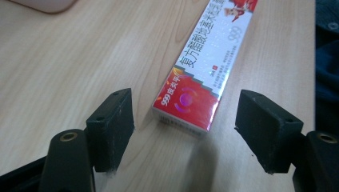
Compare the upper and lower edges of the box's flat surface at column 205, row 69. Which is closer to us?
The lower edge
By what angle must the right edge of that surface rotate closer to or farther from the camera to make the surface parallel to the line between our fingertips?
0 degrees
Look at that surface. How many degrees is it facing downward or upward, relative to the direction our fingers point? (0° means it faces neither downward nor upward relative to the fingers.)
41 degrees upward
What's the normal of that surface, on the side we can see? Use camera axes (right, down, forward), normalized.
(0.01, -0.41, -0.91)
